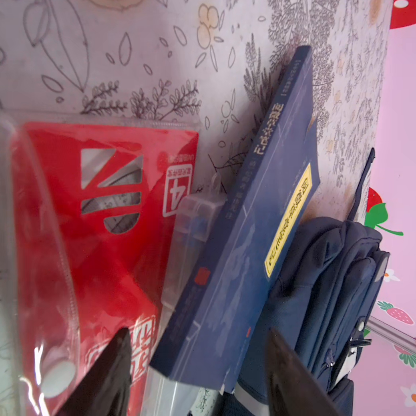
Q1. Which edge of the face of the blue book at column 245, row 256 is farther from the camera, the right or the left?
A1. the right edge

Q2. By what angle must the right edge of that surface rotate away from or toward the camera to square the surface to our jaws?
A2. turn it toward the camera by 55°

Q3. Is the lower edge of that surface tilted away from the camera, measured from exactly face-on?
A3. yes

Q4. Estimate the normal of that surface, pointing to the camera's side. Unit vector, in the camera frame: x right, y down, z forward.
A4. [0.85, 0.26, -0.47]

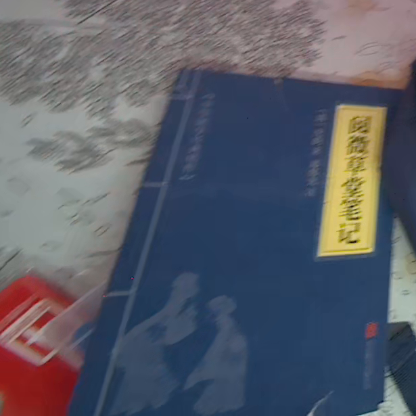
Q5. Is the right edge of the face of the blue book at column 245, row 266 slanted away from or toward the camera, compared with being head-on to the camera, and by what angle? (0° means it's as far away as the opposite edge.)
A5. away from the camera by 3°

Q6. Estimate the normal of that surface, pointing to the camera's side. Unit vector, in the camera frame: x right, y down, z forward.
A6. [0.00, -0.28, -0.96]

